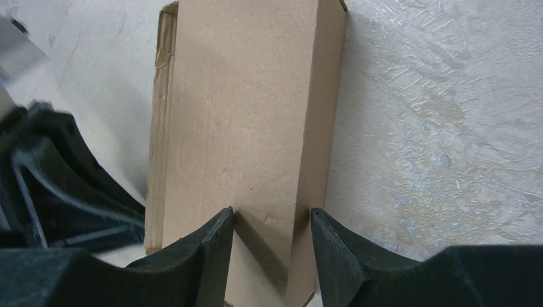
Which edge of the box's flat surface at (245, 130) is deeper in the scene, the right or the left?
left
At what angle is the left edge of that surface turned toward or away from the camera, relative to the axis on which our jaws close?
away by 26 degrees
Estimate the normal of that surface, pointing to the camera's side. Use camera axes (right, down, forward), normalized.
[-0.46, 0.02, -0.89]
